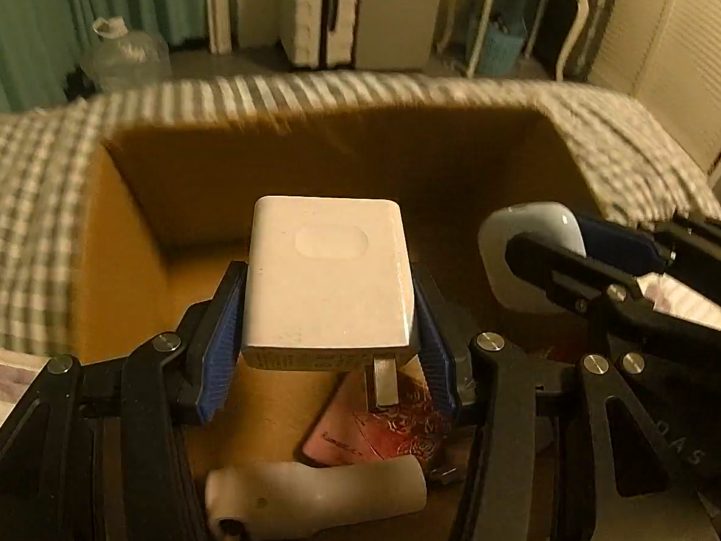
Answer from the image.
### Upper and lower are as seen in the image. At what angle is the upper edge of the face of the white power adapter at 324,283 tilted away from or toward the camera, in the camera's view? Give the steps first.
Normal (right, down, forward): [0.14, -0.43, -0.89]
Result: Away by 24 degrees

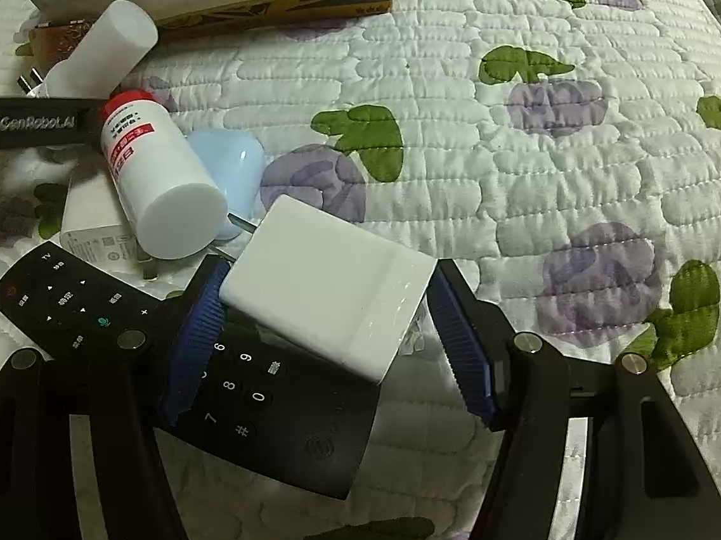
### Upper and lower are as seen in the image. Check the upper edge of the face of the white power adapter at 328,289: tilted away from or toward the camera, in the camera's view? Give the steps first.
Normal (right, down, forward): [0.01, -0.34, -0.94]
Result: Away

